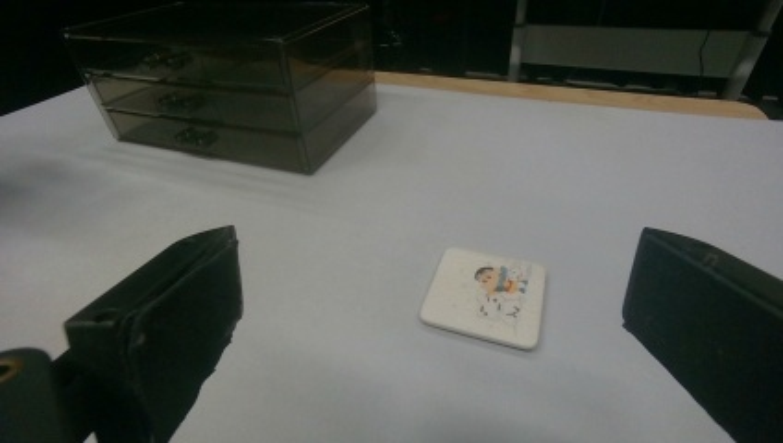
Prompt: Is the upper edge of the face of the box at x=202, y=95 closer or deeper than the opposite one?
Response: Closer

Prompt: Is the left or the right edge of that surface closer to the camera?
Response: The right edge

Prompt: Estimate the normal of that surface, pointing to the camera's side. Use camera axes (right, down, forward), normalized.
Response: (-0.41, 0.57, -0.72)

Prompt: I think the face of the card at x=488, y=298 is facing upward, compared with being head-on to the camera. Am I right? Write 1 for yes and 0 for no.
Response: 1

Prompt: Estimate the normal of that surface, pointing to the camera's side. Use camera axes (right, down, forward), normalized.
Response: (-0.08, -0.78, -0.62)

